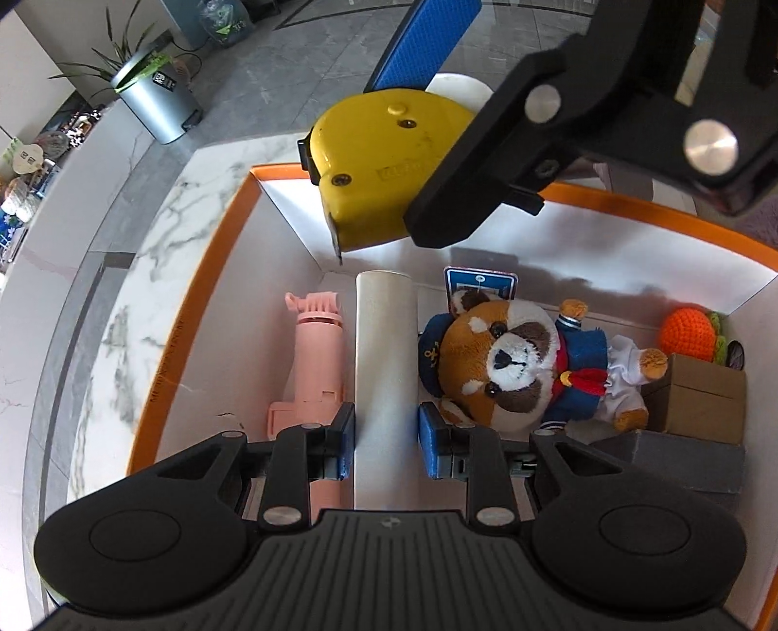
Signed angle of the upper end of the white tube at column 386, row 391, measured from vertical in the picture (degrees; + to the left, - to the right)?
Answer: 1
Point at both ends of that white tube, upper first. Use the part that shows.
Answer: column 385, row 270 and column 388, row 510
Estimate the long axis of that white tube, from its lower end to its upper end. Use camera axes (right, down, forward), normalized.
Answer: x=-0.01, y=-0.98, z=0.18
